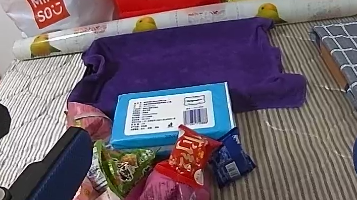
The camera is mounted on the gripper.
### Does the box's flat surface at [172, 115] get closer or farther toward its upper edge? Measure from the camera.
Farther.

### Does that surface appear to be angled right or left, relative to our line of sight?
Left.

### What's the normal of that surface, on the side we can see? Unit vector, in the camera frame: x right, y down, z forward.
[-0.18, -0.68, -0.71]

